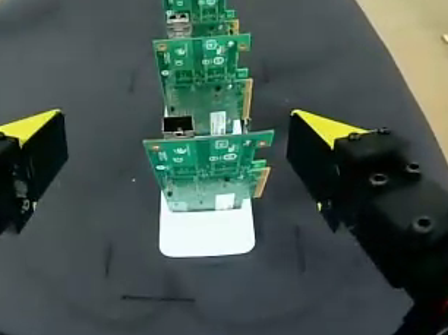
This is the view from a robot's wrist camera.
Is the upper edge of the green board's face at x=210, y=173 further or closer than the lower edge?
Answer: closer
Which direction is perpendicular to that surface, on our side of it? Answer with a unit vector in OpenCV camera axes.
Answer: (0.09, 0.89, -0.44)
